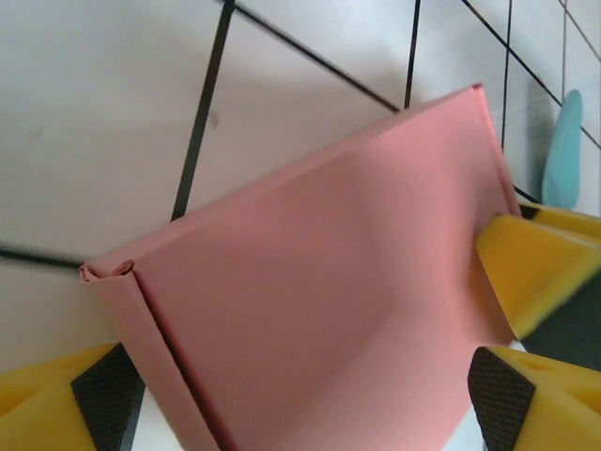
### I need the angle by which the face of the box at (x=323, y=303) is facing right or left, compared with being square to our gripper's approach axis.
right by 37°

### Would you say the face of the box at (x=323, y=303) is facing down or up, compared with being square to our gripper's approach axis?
up

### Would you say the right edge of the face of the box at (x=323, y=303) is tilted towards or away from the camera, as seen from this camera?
away

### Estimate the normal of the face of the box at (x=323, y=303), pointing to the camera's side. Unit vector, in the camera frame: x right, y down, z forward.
[0.55, -0.04, -0.84]

